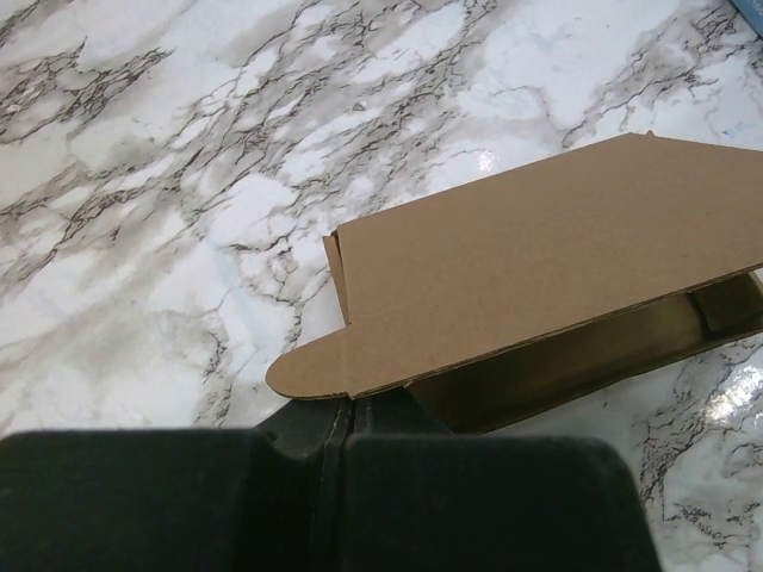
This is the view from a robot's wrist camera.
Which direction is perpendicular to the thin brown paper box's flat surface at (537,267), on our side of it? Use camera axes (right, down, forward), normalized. [-0.28, -0.87, -0.40]
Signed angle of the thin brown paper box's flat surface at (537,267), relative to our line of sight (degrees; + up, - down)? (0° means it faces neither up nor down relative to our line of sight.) 64
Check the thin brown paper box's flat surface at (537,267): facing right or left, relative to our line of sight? Left
